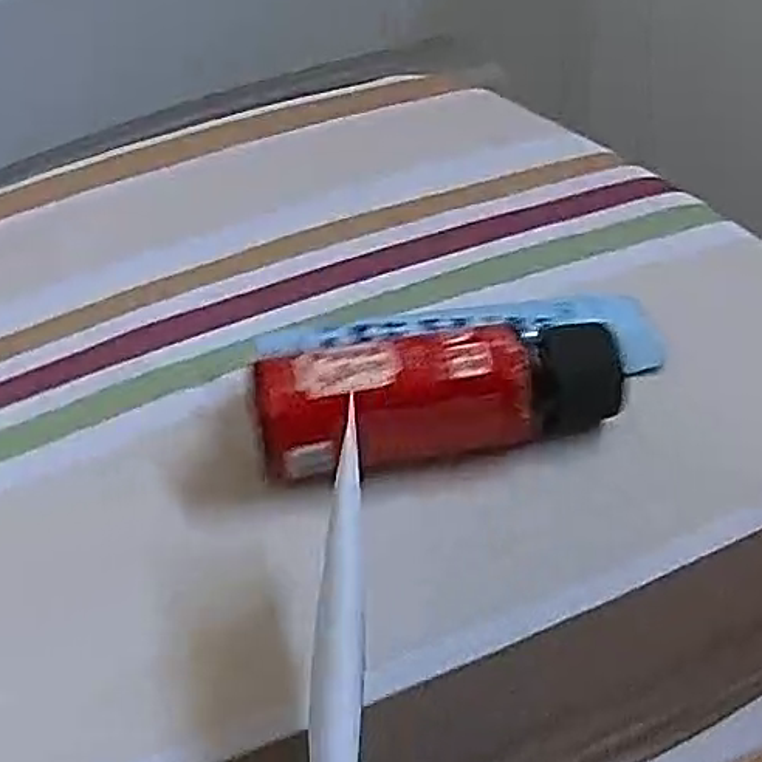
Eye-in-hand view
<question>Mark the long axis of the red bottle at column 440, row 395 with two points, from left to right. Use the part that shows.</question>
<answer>column 256, row 420 and column 623, row 375</answer>
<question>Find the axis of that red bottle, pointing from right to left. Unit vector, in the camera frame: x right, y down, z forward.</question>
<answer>x=-0.98, y=0.13, z=-0.13</answer>
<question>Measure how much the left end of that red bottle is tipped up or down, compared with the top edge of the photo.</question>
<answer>Down by 7°.</answer>
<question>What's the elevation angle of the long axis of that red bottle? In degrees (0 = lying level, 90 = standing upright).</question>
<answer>3°.</answer>
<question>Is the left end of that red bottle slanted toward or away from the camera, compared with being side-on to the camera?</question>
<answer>Toward.</answer>
